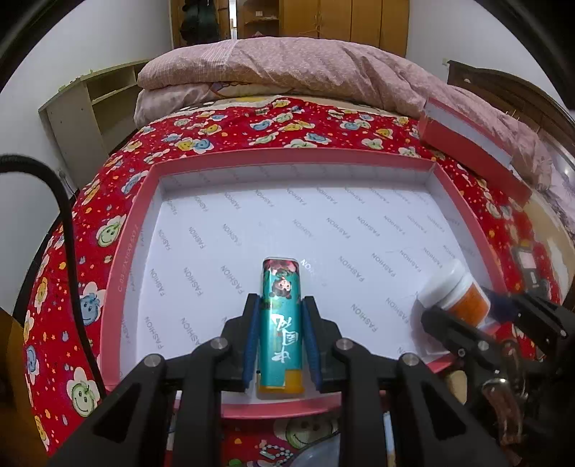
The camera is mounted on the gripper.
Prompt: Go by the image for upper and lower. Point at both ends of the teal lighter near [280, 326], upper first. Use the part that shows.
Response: [281, 258] and [279, 393]

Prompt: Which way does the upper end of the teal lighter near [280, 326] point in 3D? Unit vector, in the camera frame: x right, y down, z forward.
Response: [-0.01, -0.82, 0.57]

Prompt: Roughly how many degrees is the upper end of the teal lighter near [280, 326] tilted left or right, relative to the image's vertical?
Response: 1 degree right

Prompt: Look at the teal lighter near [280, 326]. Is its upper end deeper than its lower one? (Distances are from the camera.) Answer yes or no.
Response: yes

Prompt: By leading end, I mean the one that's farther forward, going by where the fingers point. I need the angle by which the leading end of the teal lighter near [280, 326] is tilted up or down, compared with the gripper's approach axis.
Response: 43 degrees up

